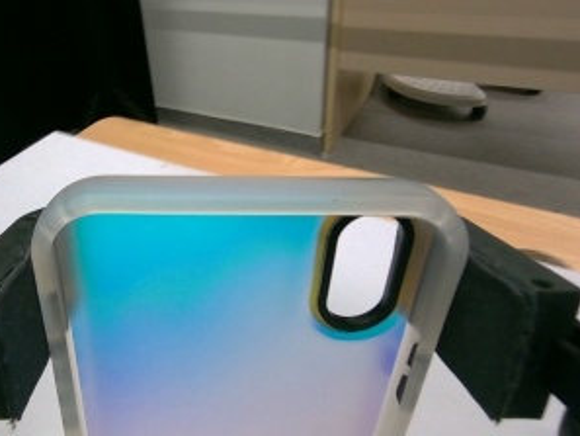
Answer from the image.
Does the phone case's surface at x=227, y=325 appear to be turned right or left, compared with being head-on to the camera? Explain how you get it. Normal (right, down, forward): x=0.24, y=0.44, z=-0.87
Result: Right
